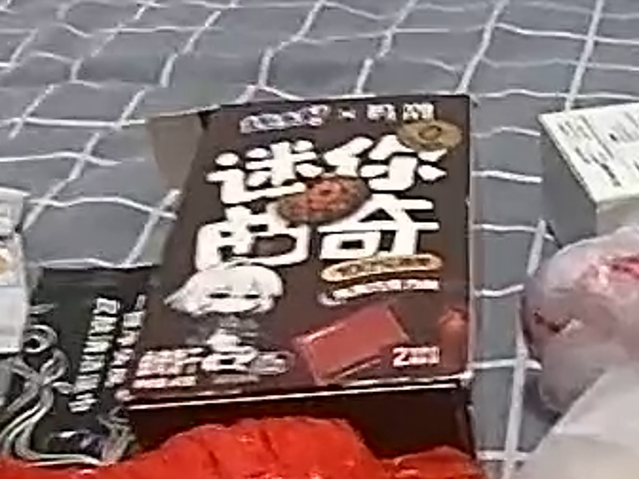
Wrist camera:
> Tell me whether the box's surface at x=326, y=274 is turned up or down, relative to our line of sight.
up
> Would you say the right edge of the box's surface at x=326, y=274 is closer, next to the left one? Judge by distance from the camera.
yes
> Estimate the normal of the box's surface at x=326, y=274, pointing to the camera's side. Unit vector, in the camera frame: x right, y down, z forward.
(-0.13, -0.82, -0.56)
